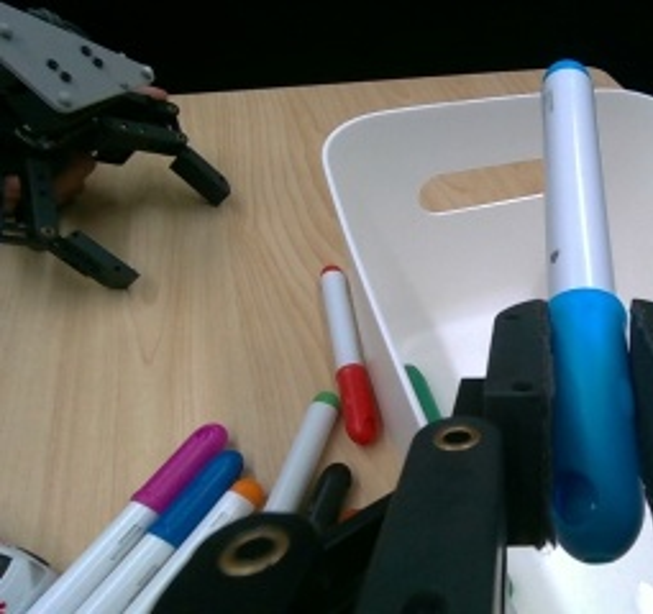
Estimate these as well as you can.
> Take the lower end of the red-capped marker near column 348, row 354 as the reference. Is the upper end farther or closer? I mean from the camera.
farther
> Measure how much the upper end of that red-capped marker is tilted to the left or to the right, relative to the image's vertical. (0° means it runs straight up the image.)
left by 12 degrees
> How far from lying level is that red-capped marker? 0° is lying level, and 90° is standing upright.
0 degrees
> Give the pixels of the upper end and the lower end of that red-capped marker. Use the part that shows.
column 330, row 266 and column 366, row 443
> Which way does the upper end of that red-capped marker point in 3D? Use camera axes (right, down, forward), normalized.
[-0.12, -0.70, 0.70]
